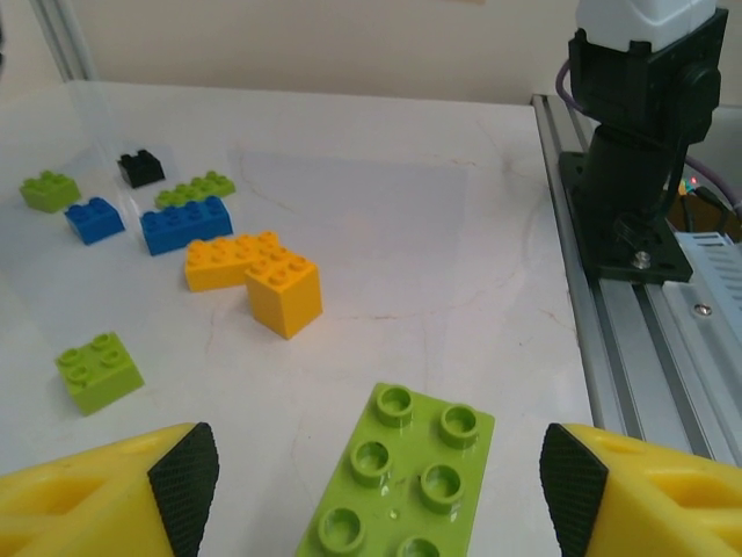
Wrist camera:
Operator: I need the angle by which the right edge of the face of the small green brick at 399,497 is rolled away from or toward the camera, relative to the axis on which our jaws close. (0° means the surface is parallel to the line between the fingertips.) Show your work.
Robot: Normal (right, down, forward): (-0.02, -0.78, -0.63)
Line between the fingertips: (1.00, -0.02, -0.02)
Result: 0 deg.
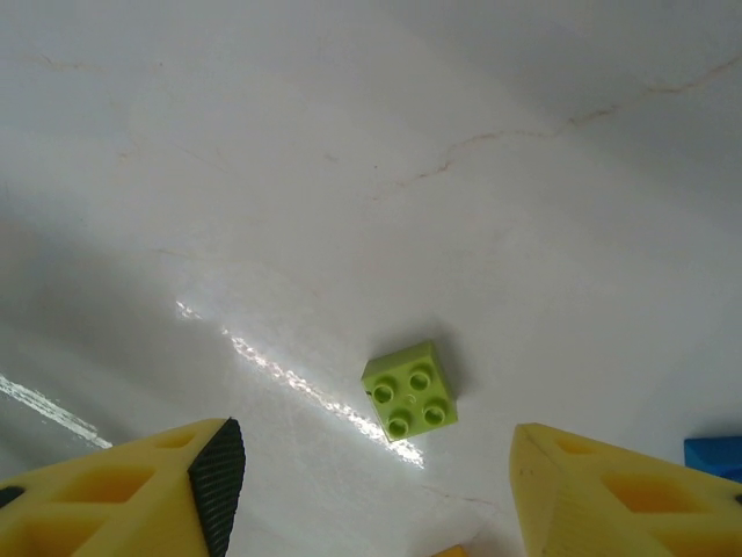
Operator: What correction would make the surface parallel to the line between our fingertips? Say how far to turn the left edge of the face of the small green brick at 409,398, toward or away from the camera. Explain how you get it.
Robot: Normal (right, down, forward): (-0.14, 0.19, -0.97)
Line between the fingertips: (1.00, 0.01, 0.00)
Result: Turn it toward the camera by 8 deg.
